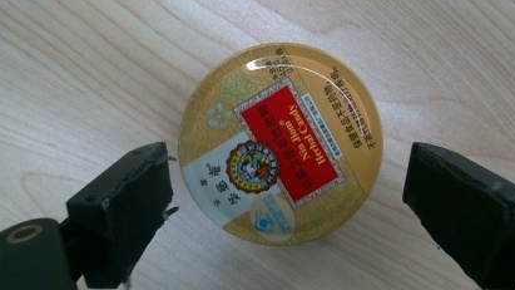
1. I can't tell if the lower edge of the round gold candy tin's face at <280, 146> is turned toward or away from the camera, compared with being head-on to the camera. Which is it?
Away
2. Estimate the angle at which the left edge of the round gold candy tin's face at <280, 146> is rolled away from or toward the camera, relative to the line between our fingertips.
3 deg toward
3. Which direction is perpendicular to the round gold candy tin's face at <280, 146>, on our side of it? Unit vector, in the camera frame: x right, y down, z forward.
x=0.03, y=0.17, z=-0.99
